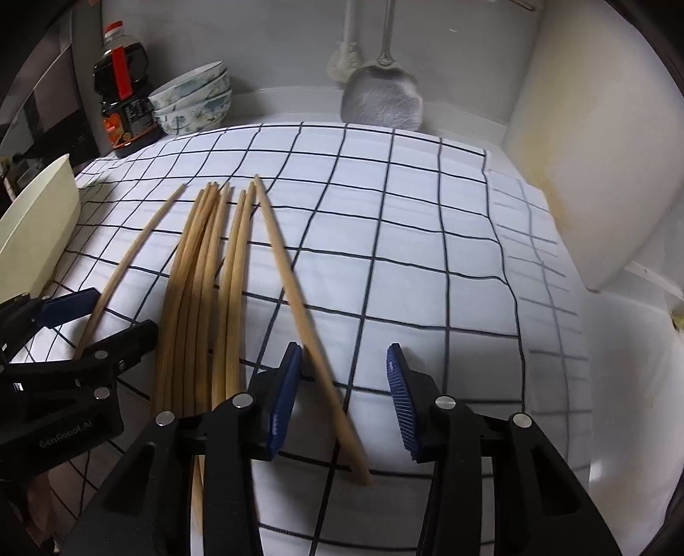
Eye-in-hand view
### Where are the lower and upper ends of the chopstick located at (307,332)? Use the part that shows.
(368,484) and (257,174)

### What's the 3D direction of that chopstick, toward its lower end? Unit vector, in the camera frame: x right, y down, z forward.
x=0.36, y=0.76, z=-0.54

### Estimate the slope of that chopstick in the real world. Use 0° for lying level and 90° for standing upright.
0 degrees

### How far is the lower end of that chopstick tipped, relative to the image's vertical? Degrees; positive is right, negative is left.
20

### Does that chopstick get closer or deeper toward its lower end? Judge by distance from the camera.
closer

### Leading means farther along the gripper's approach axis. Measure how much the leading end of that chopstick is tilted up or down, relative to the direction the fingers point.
up by 43 degrees

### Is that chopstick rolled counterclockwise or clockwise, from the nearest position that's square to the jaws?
counterclockwise

